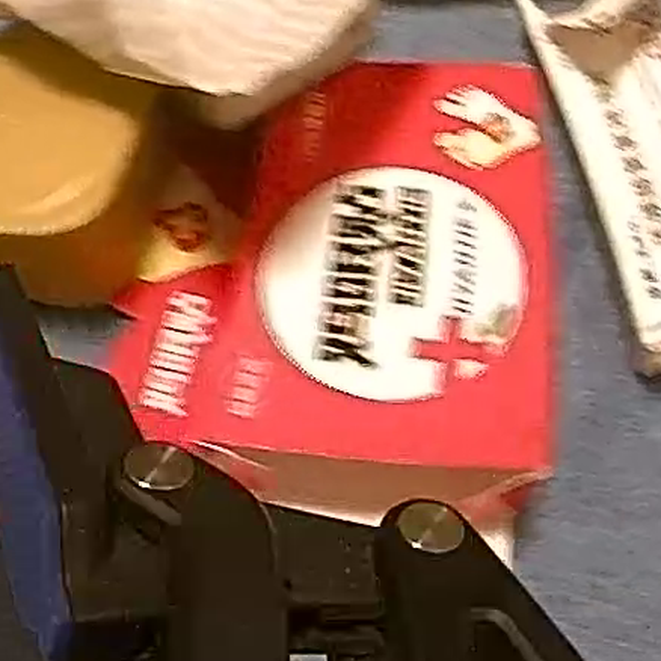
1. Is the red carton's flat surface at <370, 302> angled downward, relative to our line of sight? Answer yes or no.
No.
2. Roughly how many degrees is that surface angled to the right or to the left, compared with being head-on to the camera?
4 deg right.
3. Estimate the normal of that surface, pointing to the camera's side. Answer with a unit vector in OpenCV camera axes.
(0.03, -0.49, -0.87)
